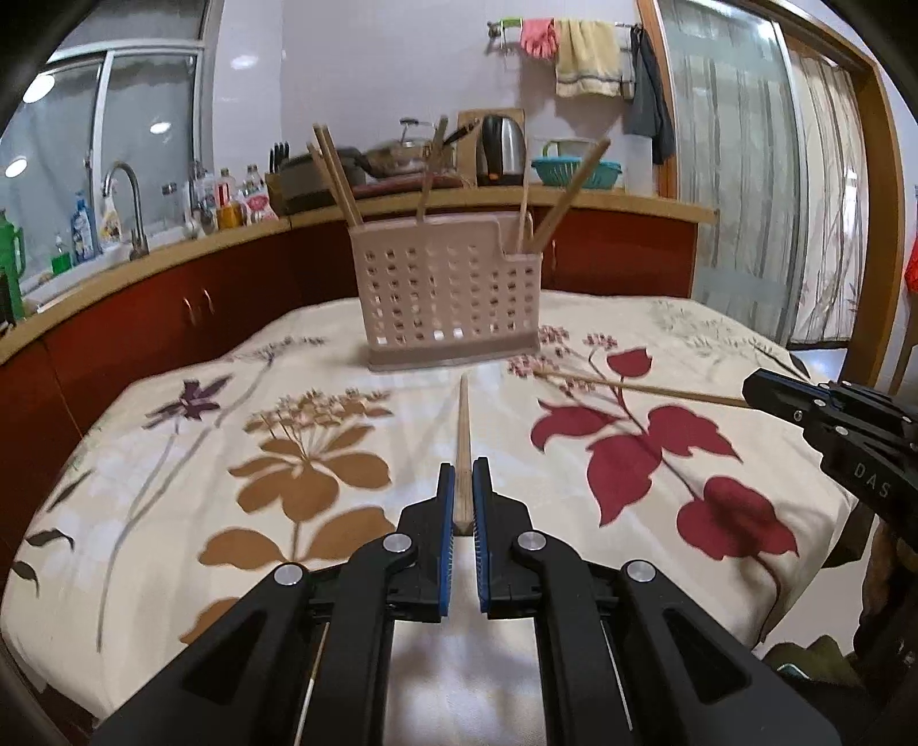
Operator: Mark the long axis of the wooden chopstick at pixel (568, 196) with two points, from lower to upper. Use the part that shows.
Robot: (529, 256) and (607, 137)
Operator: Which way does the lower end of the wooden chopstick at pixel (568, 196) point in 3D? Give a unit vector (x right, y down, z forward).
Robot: (-0.33, 0.51, 0.79)
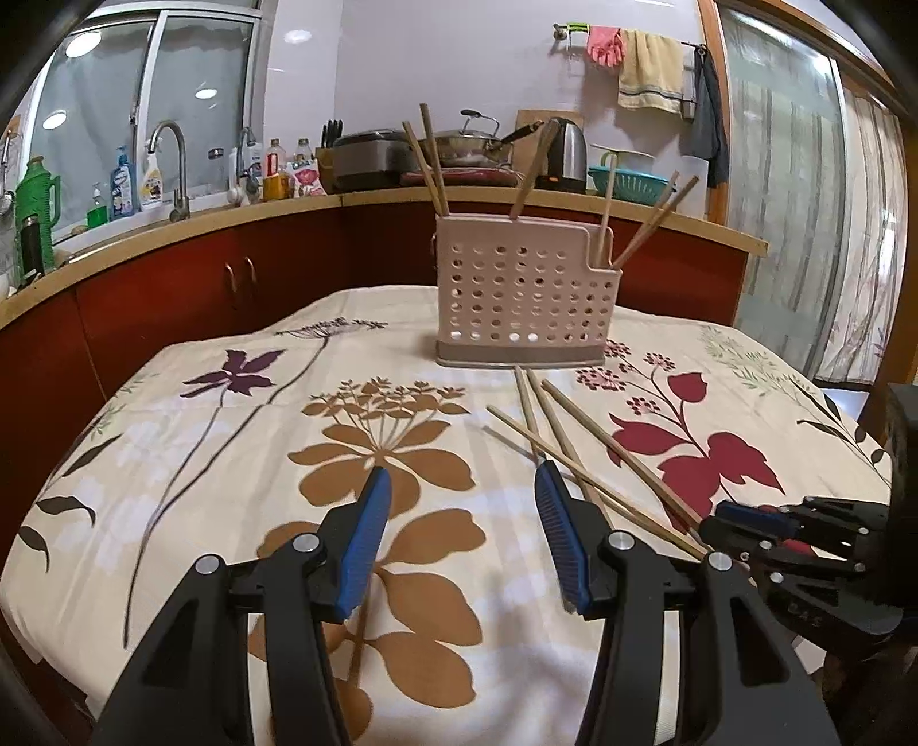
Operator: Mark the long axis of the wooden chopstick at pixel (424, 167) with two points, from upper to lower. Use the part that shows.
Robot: (405, 120) and (442, 216)
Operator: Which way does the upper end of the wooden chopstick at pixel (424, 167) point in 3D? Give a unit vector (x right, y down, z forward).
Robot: (-0.32, -0.79, -0.52)
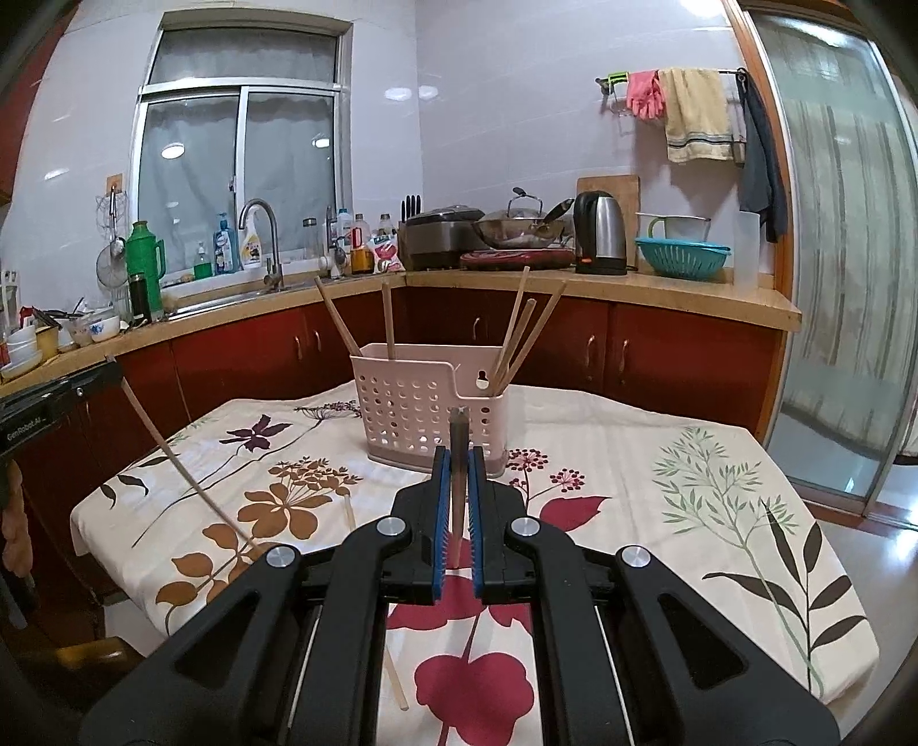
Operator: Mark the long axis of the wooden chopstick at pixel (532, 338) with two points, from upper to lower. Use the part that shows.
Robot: (565, 280) and (497, 396)
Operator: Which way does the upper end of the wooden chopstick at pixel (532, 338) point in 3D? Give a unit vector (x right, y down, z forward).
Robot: (0.44, -0.81, -0.38)
